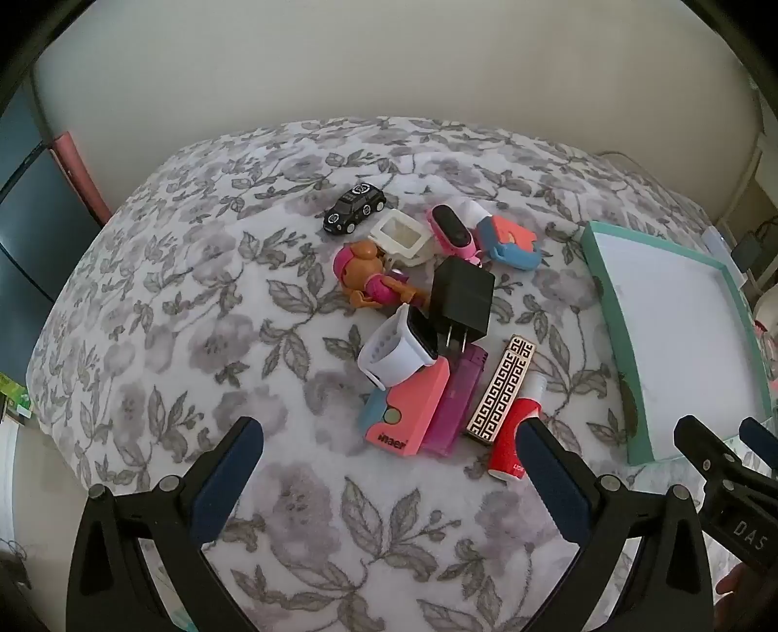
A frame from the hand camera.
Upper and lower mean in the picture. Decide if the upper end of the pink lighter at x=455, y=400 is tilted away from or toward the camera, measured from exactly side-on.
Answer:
away from the camera
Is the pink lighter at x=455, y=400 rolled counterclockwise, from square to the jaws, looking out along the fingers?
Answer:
no
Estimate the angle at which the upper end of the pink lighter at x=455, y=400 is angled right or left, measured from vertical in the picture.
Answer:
right by 22°
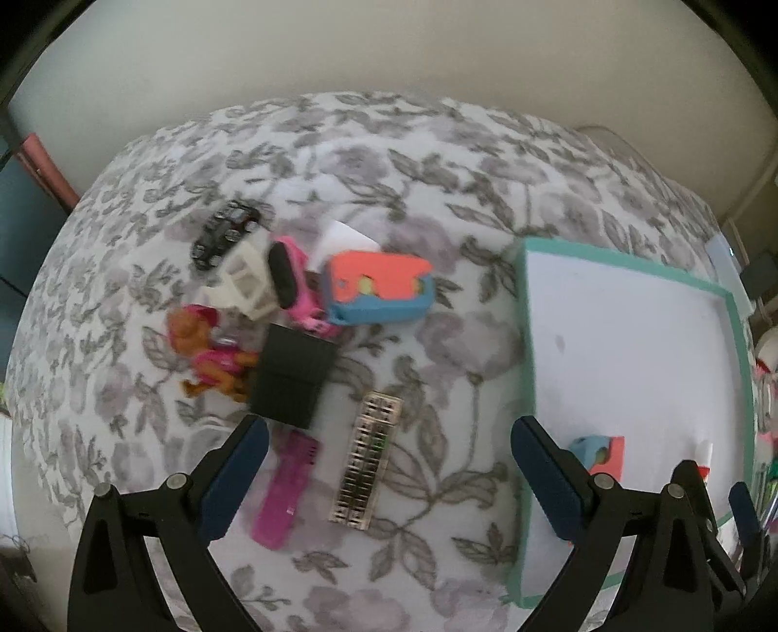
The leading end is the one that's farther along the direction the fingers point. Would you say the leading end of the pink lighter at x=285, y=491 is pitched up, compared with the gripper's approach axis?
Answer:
yes
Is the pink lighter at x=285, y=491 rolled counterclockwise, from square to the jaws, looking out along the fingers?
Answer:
no
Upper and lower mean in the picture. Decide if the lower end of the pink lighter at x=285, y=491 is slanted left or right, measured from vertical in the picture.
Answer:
left
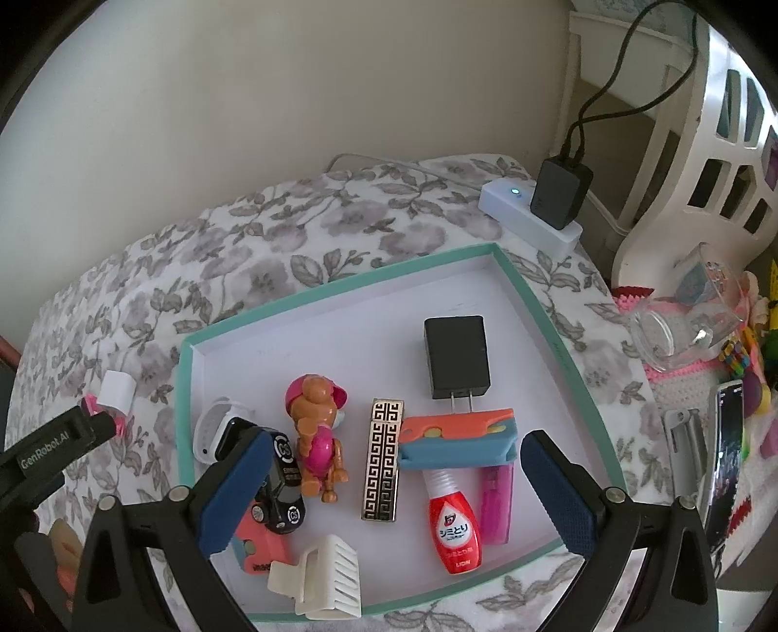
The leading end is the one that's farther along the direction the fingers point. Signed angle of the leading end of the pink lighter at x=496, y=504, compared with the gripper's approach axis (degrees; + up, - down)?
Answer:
46
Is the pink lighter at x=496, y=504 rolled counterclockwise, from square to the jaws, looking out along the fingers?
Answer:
no
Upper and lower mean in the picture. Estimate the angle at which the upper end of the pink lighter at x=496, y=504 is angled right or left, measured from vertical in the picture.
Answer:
right by 4°
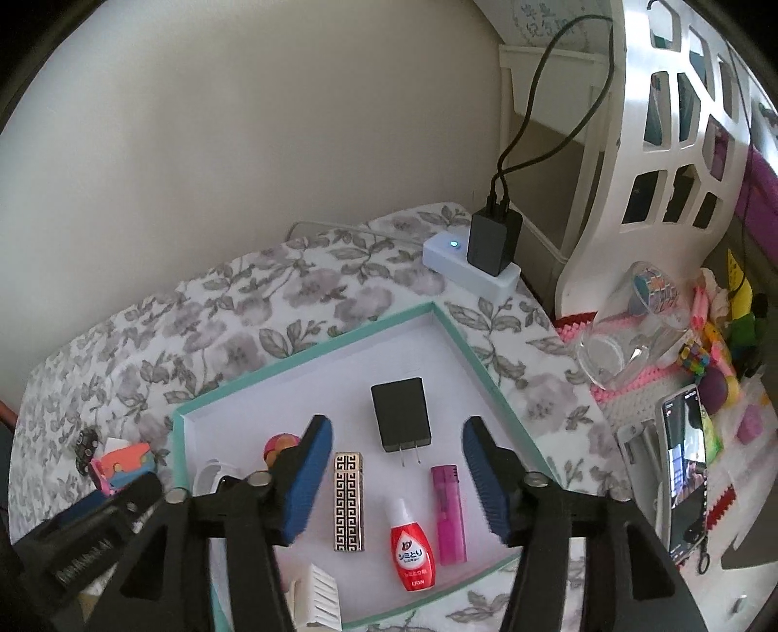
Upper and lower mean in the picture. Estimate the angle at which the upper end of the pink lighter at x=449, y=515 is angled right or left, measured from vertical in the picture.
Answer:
left by 6°
